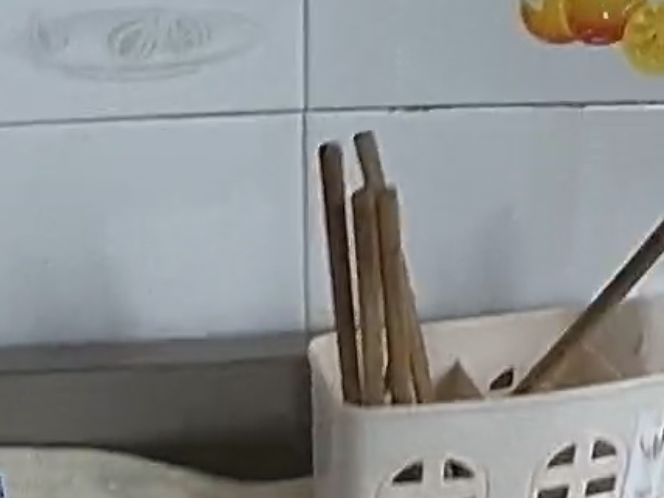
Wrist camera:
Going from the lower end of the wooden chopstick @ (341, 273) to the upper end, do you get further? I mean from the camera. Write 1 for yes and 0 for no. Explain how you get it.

Ends: upper (329, 142); lower (354, 404)
Axis, lower to upper (right, down, forward): (-0.08, -0.78, -0.62)
Result: 0

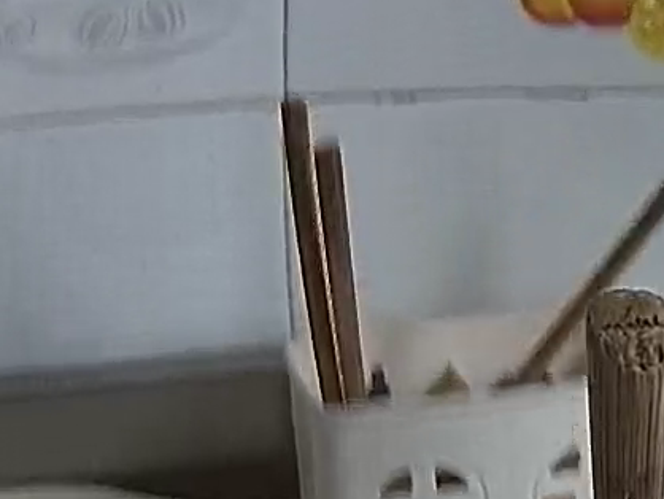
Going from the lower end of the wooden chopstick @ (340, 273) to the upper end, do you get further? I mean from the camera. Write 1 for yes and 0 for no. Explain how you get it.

Ends: upper (326, 142); lower (358, 403)
Axis, lower to upper (right, down, forward): (-0.10, -0.79, -0.60)
Result: 0

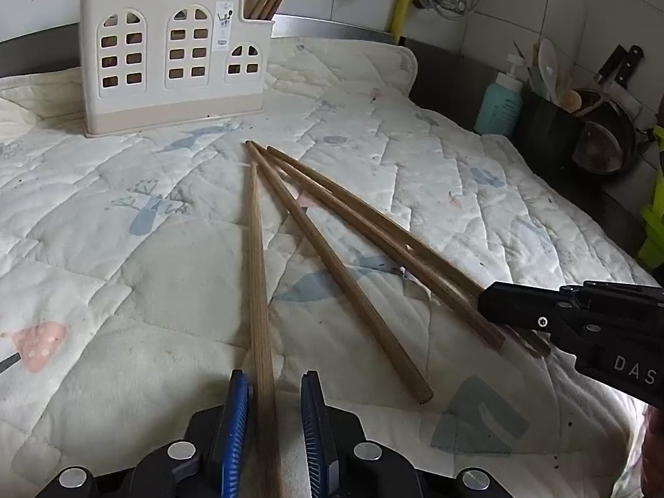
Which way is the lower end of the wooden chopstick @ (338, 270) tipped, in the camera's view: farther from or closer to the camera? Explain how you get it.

Ends: lower (426, 402); upper (243, 143)
Axis, upper to lower (right, down, forward): (0.46, 0.61, -0.64)
Result: closer

